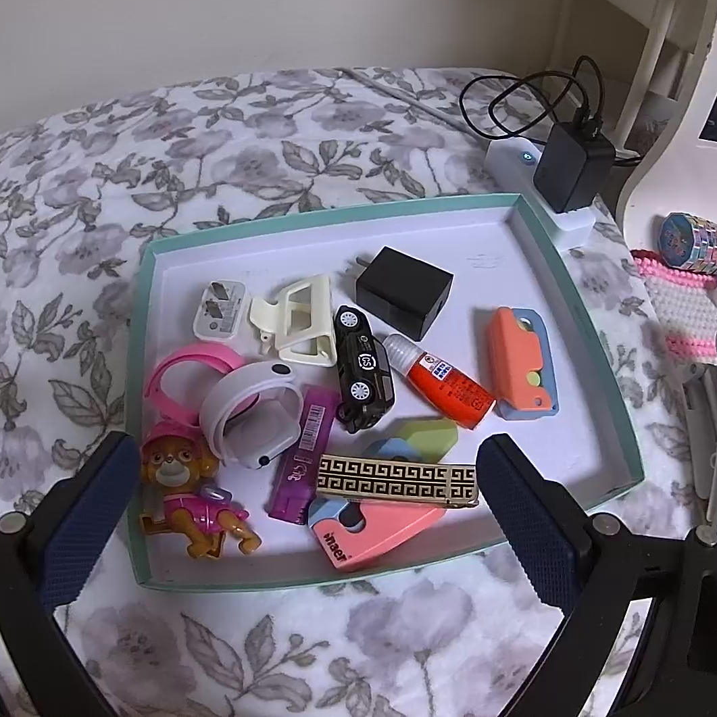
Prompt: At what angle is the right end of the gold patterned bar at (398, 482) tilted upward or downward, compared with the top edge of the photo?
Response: 5 degrees down

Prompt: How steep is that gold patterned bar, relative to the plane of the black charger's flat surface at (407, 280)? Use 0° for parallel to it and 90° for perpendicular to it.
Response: 7 degrees

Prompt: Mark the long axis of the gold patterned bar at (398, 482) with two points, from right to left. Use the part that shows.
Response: (480, 487) and (317, 474)

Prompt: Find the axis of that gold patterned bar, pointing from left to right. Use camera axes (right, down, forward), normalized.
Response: [0.99, 0.11, 0.01]

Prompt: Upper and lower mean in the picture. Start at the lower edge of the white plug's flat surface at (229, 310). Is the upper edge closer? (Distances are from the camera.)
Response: no

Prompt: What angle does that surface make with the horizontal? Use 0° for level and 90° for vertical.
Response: 1 degree

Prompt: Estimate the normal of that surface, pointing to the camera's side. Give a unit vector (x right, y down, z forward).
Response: [0.02, -0.44, -0.90]

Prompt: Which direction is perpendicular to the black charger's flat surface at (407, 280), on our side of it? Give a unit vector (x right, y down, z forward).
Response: [-0.06, -0.46, -0.89]

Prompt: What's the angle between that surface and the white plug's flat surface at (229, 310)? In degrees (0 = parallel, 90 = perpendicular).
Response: 5 degrees

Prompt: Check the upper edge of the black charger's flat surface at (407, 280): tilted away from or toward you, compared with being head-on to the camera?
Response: away

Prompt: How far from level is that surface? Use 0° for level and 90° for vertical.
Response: 6 degrees

